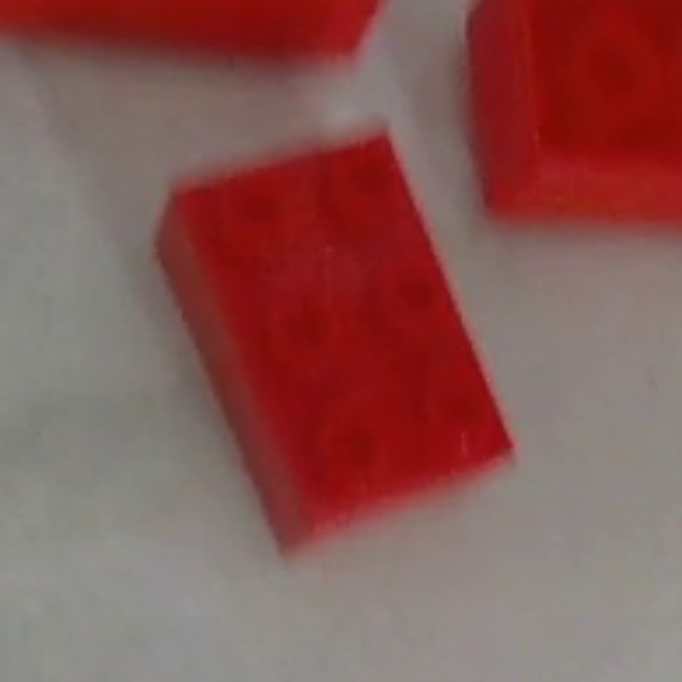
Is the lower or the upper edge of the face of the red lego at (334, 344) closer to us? The lower edge.
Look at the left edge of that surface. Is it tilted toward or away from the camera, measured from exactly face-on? Toward the camera.
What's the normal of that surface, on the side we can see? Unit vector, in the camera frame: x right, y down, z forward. x=0.21, y=-0.33, z=-0.92
